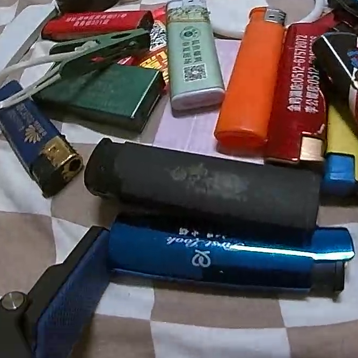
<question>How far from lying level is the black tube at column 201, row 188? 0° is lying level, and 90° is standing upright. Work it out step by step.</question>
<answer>Ends: left column 85, row 165; right column 319, row 206
Axis, right to left (right, down, forward): [-0.94, -0.16, 0.31]
Up: [-0.22, -0.46, -0.86]
Result: 1°</answer>
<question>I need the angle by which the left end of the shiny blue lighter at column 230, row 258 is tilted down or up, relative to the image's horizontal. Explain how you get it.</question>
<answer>Ends: left column 107, row 240; right column 354, row 265
Result: Up by 6°</answer>
